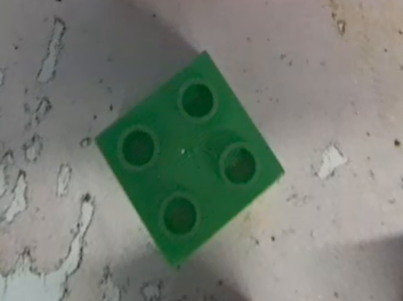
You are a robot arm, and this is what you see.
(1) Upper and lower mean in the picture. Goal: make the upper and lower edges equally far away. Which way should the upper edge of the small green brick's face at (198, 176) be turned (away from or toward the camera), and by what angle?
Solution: Turn it away from the camera by 7 deg
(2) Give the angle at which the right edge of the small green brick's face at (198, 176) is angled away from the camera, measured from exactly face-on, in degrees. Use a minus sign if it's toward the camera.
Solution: -2
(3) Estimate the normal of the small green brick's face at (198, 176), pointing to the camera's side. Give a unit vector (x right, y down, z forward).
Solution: [-0.02, 0.09, -1.00]
